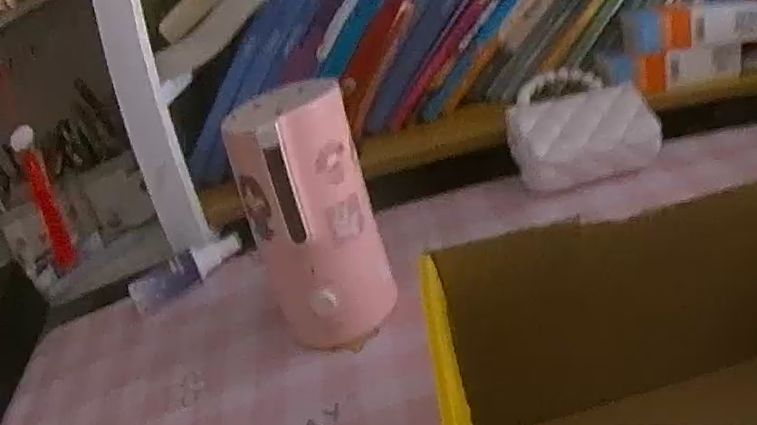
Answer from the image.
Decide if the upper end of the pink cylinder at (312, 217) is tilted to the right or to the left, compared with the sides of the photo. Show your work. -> Ends: upper (278, 88); lower (355, 344)
Result: To the left
